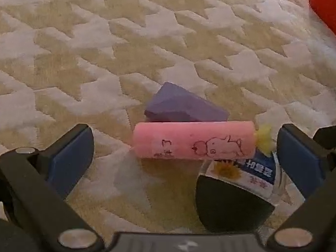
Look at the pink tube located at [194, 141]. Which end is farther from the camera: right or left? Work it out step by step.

Ends: right [257, 141]; left [132, 140]
Axis, left to right (right, down, forward): [0.98, 0.01, -0.21]
Result: the left end

